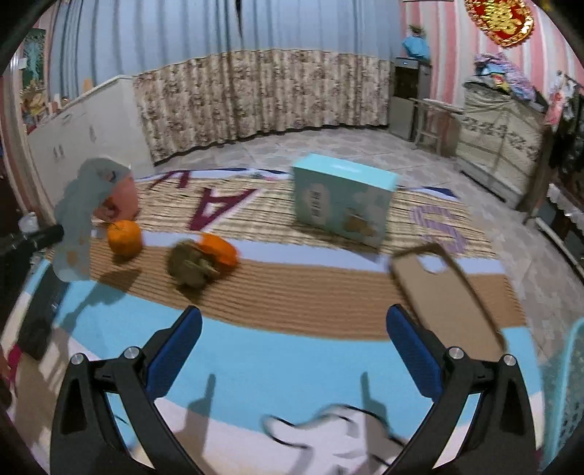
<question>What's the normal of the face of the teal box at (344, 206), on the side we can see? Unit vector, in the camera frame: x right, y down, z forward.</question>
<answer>x=-0.54, y=0.52, z=-0.66</answer>
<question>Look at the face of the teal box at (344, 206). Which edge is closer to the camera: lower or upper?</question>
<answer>the upper edge</answer>
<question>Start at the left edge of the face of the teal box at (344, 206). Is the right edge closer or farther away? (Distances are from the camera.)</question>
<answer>closer</answer>
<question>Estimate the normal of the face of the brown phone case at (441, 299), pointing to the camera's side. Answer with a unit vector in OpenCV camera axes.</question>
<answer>x=-0.06, y=-0.77, z=-0.64</answer>
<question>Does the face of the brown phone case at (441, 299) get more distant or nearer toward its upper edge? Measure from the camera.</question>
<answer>more distant</answer>
